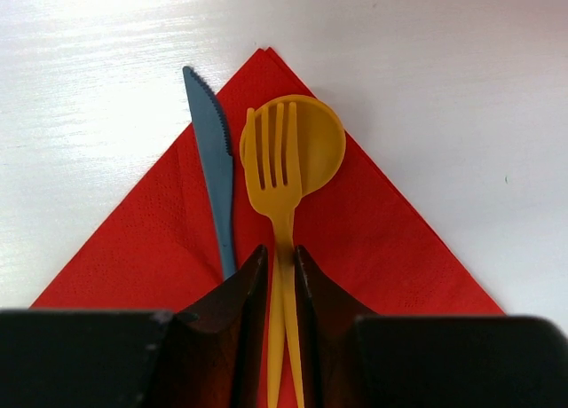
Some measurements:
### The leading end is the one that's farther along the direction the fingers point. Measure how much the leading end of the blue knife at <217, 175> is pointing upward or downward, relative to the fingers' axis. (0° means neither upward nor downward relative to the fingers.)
58° upward

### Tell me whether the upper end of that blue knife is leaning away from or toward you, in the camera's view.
toward me

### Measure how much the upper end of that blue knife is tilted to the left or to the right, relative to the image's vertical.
8° to the left

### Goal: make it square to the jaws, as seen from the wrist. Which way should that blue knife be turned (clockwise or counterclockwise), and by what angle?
turn it 7° clockwise

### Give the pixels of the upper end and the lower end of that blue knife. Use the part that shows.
<200, 65> and <232, 277>

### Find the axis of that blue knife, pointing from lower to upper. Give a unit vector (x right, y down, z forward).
x=-0.09, y=-0.96, z=-0.28

